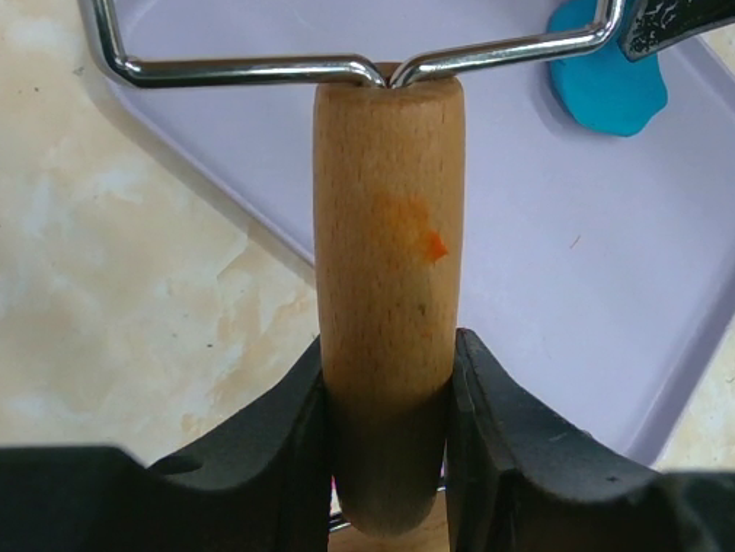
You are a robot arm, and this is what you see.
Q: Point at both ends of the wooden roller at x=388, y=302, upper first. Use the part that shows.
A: x=390, y=78 and x=387, y=535
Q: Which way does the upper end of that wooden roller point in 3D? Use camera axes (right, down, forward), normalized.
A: [-0.01, -0.91, -0.42]
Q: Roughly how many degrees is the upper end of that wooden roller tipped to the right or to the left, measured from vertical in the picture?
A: 0°
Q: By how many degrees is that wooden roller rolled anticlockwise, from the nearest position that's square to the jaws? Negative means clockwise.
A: -1
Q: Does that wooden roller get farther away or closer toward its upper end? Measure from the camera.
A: closer
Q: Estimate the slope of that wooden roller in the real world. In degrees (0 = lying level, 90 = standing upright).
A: 26°
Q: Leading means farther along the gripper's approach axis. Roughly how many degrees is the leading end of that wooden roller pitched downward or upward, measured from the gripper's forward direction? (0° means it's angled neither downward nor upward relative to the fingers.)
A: 64° upward
